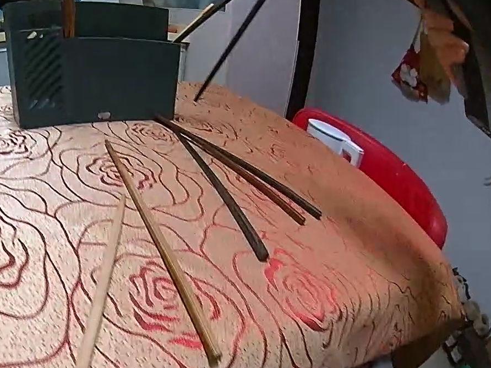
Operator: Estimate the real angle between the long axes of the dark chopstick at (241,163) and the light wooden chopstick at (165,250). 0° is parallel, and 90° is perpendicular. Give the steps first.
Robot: Ends: right (321,216); left (155,120)
Axis, left to right (right, down, forward): (0.79, 0.46, -0.41)
Other ends: upper (103,142); lower (216,364)
Other axis, lower to upper: (-0.50, -0.48, 0.72)
Result: 25 deg.
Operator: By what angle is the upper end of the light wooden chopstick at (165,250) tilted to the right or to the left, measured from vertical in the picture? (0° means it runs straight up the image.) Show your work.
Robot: Ends: upper (103,142); lower (216,364)
Result: To the left by 27 deg.
